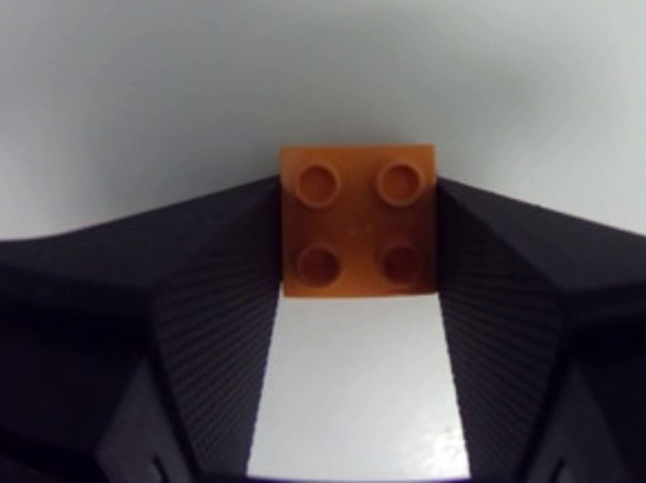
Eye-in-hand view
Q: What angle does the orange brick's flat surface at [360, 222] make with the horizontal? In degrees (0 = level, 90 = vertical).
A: 3 degrees
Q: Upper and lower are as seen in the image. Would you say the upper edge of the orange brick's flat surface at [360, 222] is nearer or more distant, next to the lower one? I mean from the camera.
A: nearer
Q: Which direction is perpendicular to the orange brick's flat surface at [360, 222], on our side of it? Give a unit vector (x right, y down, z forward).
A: x=-0.09, y=0.18, z=-0.98
